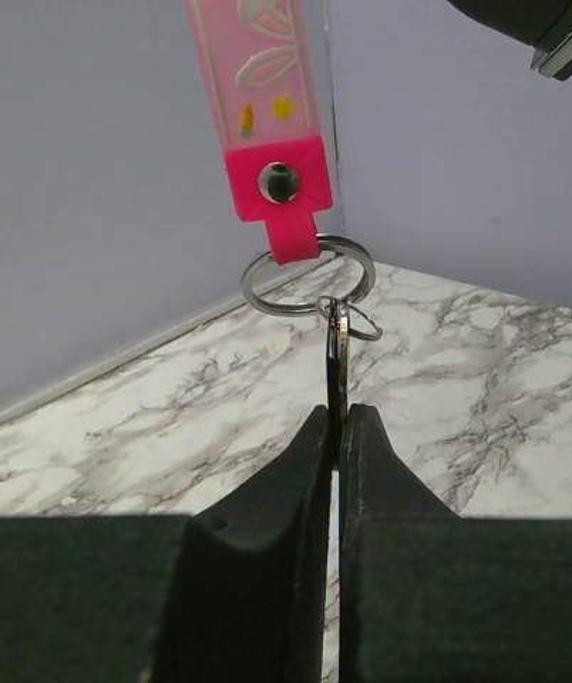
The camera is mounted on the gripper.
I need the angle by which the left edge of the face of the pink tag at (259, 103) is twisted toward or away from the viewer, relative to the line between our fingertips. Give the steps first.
Normal (right, down, forward): [-0.02, 0.45, -0.89]
Line between the fingertips: [0.99, -0.01, -0.14]
Result: toward by 6 degrees
